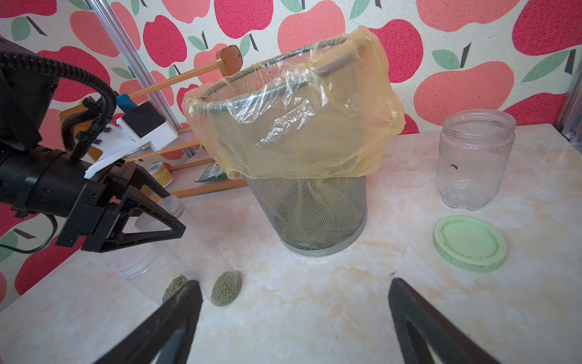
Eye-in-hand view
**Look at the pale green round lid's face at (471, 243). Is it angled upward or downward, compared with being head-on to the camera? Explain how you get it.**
Normal (right, down, forward): x=-0.26, y=-0.83, z=-0.50
Result: Up.

